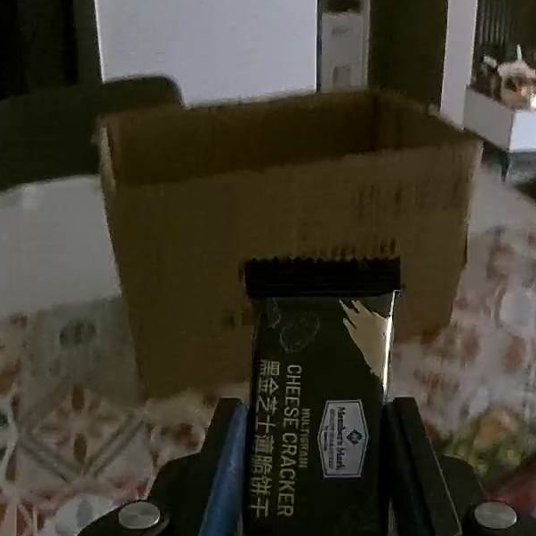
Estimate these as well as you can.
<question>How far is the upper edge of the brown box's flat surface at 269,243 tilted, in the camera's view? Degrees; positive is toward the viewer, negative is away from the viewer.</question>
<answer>32</answer>
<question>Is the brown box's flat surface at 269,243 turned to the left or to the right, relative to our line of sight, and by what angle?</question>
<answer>19 deg to the right</answer>
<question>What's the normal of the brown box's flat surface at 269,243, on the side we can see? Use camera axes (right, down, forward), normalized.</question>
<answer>x=0.28, y=0.54, z=-0.80</answer>
